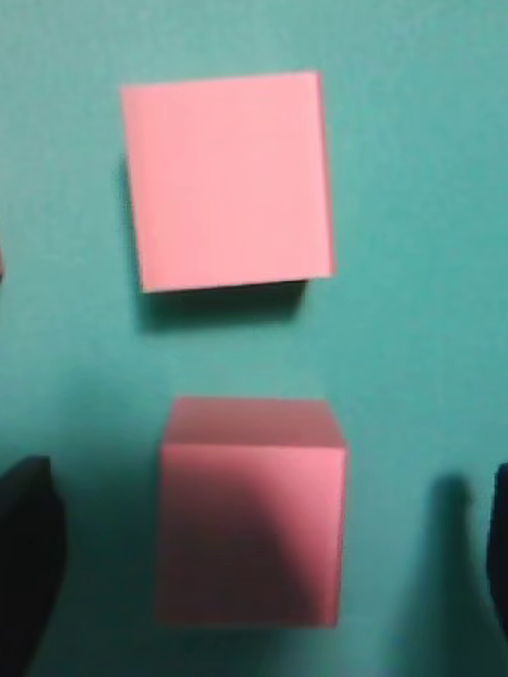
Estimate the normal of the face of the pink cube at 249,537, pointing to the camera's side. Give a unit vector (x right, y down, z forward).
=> (0.02, 0.20, -0.98)
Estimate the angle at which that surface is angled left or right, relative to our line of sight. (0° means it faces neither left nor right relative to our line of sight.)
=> 1° right
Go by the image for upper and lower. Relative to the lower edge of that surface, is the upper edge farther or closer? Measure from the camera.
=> Closer
